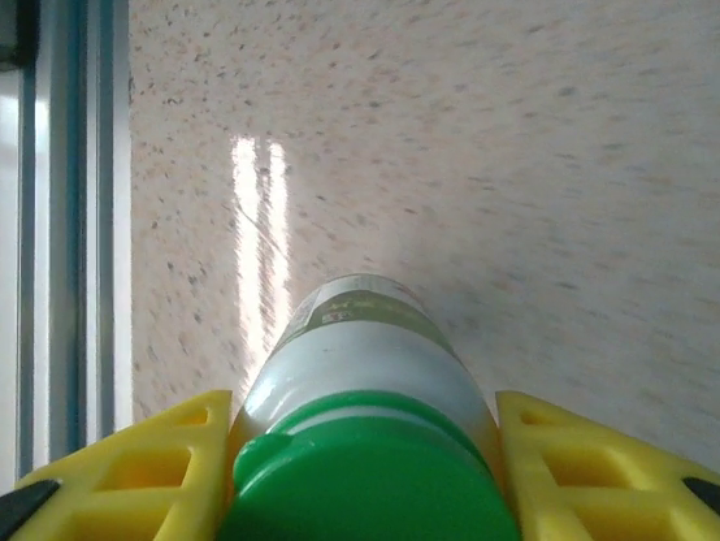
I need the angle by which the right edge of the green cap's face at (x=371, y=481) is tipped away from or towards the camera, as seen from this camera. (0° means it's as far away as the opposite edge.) Away by 1 deg.
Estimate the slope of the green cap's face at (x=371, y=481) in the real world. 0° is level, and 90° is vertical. 15 deg.
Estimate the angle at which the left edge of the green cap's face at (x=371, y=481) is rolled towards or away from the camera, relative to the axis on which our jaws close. 0 deg.
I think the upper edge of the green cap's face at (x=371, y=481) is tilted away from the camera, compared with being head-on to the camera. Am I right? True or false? False.
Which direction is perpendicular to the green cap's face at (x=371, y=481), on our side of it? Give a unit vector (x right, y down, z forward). (-0.01, 0.12, -0.99)
